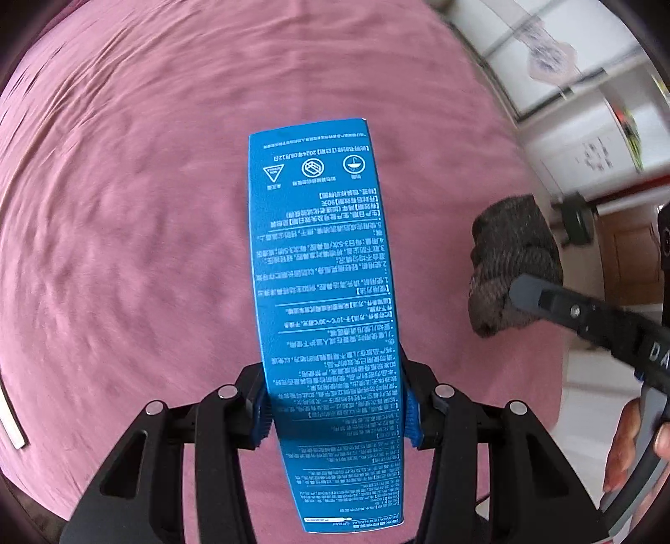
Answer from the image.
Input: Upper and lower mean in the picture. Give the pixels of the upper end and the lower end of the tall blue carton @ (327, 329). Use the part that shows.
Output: (309, 120) and (352, 533)
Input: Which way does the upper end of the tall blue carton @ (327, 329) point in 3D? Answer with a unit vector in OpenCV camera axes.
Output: x=-0.10, y=-0.99, z=0.06
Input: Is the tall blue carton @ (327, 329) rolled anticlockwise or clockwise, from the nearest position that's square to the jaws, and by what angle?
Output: Anticlockwise by 6°
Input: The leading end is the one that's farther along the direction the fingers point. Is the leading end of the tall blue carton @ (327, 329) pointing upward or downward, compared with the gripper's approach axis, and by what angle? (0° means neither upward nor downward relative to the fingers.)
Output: Up by 73°
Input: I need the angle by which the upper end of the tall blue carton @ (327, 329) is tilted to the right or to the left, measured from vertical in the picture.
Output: Left by 6°
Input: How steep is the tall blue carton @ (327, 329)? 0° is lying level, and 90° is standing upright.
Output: 3°
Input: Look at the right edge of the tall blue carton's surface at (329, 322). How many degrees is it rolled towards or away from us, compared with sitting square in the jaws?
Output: 0°
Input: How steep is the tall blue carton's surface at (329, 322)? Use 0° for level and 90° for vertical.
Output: 15°
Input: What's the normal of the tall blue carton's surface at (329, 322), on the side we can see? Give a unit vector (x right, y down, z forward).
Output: x=0.01, y=-0.06, z=-1.00
